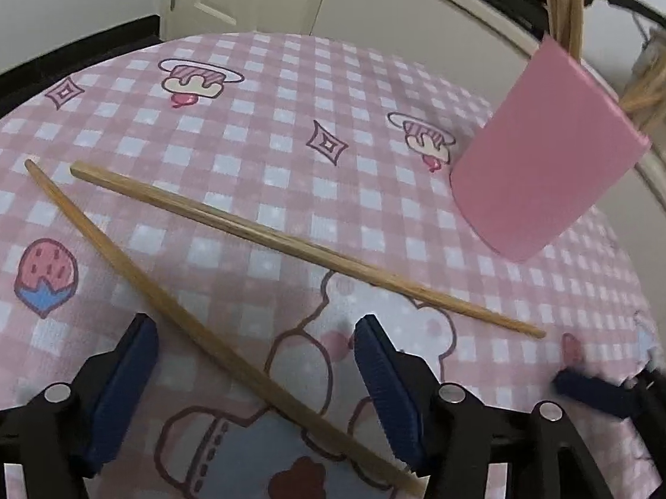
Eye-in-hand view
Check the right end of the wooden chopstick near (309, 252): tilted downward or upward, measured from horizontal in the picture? down
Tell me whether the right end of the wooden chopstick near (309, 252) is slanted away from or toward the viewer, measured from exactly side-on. away
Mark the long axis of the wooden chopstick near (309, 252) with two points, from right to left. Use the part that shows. (544, 336) and (70, 165)
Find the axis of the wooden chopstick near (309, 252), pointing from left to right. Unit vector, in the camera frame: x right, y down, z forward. [0.92, 0.34, 0.20]
